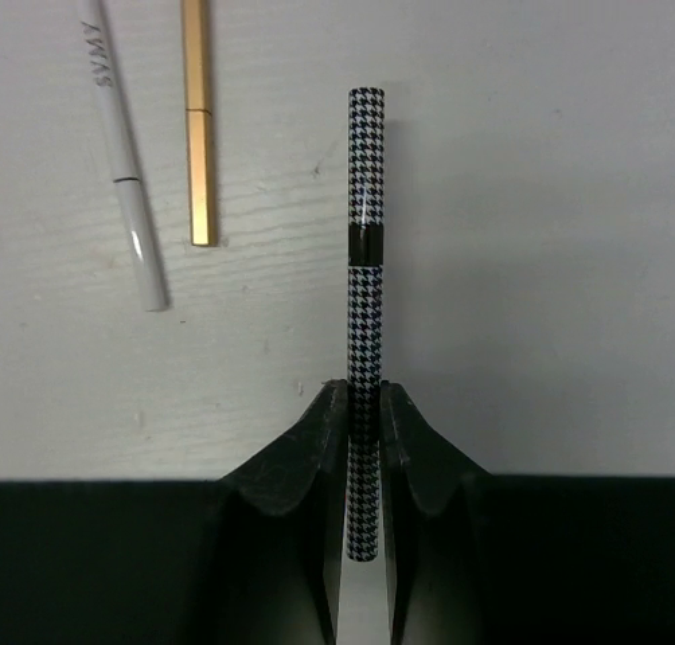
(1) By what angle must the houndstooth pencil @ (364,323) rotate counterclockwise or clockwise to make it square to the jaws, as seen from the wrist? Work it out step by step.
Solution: Ends: upper (366,88); lower (362,560)
Axis, lower to upper (right, down, forward): (0.00, -1.00, -0.10)
Fingers: (0.04, -0.76, 0.65)
Result: turn it counterclockwise by 1 degree
